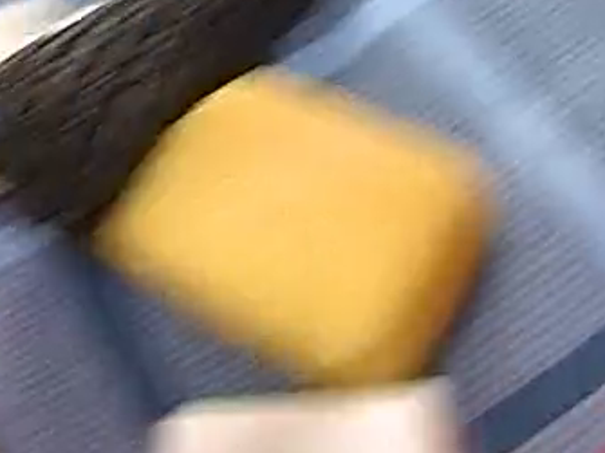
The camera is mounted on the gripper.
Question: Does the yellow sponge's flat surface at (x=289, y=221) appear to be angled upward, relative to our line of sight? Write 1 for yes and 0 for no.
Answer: 1

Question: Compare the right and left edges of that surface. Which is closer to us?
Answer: right

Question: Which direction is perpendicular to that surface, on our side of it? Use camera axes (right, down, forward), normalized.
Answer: [-0.32, -0.37, -0.87]

